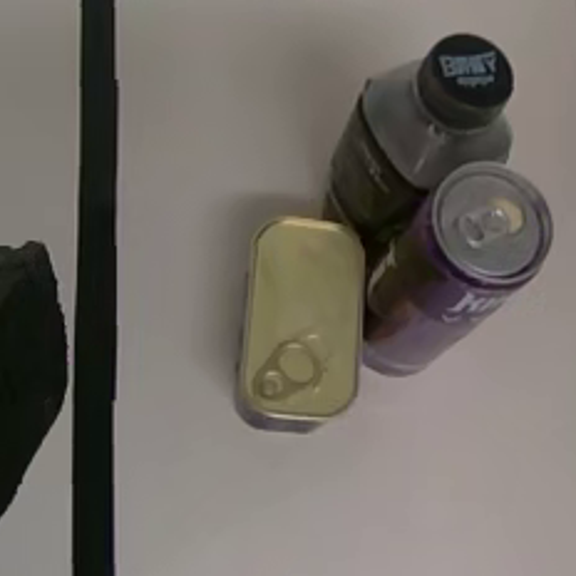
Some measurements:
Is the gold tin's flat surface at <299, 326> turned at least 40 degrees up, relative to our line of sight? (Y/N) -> N
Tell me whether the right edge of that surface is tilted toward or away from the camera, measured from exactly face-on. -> Away from the camera.
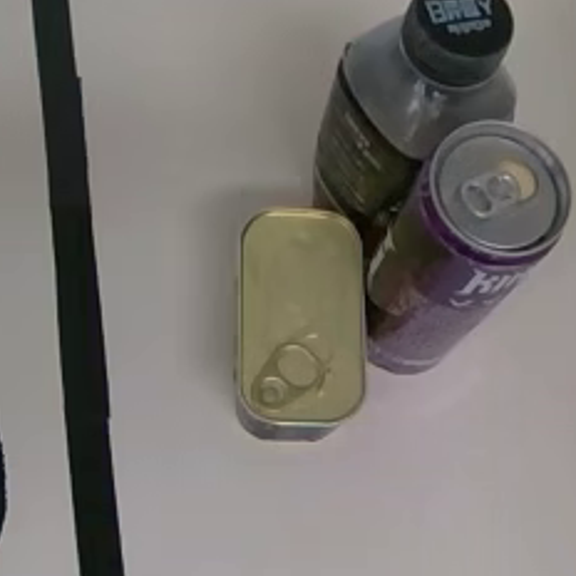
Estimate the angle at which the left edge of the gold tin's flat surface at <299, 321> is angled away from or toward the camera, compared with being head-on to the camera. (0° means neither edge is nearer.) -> 7 degrees toward the camera.
